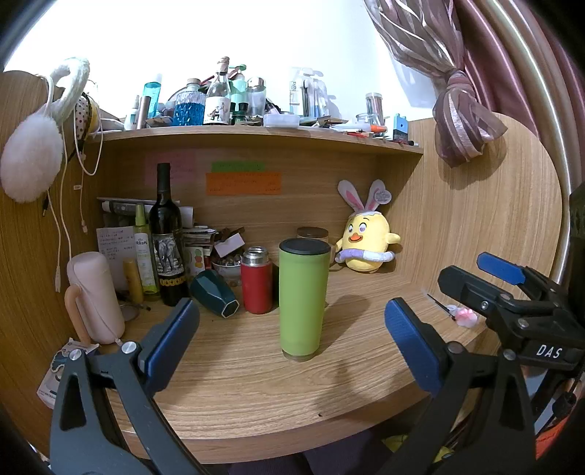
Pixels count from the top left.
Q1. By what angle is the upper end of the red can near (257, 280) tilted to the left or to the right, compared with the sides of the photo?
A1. left by 4 degrees

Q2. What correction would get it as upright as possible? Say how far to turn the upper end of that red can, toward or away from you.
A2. turn it toward me by 2 degrees

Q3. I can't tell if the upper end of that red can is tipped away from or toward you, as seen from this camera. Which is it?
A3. toward

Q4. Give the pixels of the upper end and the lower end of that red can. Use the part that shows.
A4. (255, 246) and (259, 314)

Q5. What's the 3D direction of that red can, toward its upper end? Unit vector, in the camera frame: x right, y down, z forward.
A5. [0.00, -0.97, -0.24]

